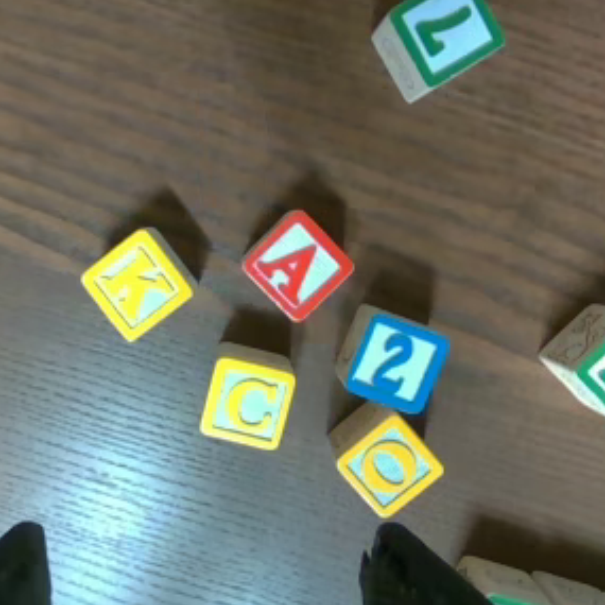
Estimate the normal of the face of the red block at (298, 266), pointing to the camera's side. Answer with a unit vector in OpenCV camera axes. x=0.09, y=0.15, z=-0.99
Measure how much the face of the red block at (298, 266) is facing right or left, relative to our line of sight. Right by 5 degrees
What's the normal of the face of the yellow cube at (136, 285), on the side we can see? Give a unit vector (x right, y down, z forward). x=0.10, y=0.12, z=-0.99
